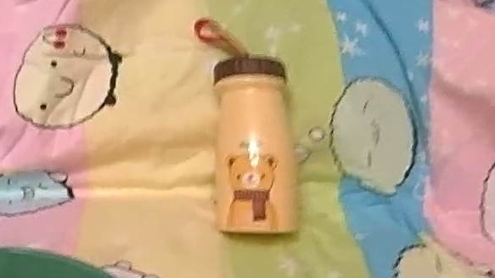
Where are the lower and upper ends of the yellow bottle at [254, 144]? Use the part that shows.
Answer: [256, 233] and [248, 55]
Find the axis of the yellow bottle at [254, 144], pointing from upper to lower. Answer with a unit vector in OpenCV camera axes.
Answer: [0.02, 0.97, -0.23]
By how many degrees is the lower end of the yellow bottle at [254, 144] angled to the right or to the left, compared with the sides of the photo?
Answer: 3° right
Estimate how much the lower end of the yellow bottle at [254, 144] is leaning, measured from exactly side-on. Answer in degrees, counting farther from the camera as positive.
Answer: -13
